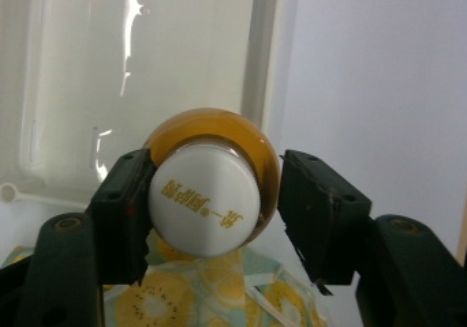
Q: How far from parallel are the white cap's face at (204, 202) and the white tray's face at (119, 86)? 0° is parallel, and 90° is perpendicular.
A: 7 degrees.
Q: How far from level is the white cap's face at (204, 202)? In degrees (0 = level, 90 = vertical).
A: 6 degrees.
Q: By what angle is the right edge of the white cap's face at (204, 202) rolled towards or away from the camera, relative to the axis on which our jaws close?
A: Towards by 7 degrees.
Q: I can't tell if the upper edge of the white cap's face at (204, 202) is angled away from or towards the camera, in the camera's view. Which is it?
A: Towards.
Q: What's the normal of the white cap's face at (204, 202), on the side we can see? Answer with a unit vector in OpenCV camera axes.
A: x=0.03, y=0.17, z=-0.99
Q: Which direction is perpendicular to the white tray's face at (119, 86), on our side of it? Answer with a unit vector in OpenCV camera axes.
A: x=0.07, y=0.06, z=-1.00
